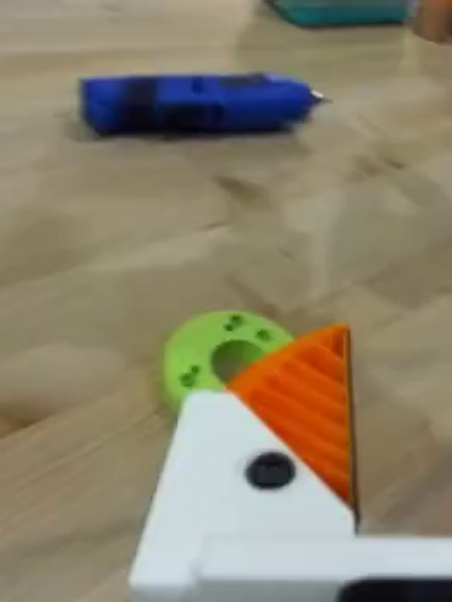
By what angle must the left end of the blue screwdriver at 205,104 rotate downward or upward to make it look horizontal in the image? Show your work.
Ends: left 81,107; right 321,102
Result: turn it 1° up
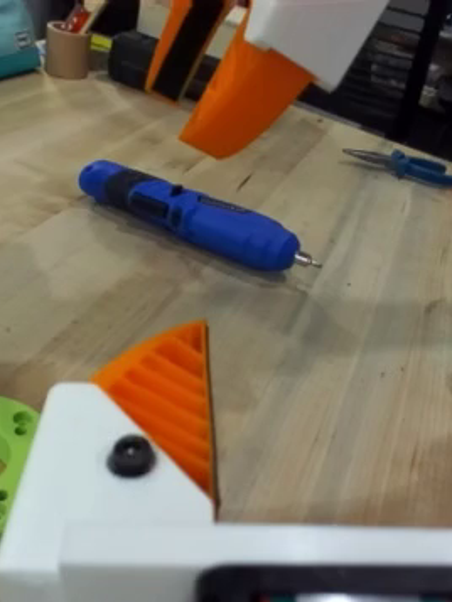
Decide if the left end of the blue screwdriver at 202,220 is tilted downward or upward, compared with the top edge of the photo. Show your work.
Ends: left 80,172; right 320,266
Result: up
